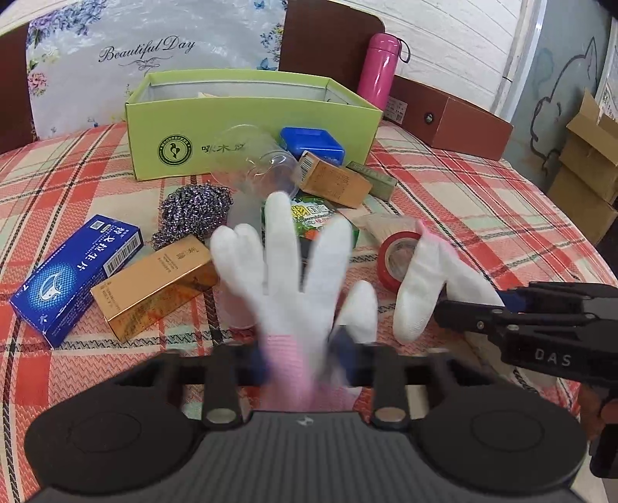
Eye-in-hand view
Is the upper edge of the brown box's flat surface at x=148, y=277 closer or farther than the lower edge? farther
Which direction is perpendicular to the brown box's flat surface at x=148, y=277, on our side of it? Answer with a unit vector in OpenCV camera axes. [0.21, -0.72, -0.67]
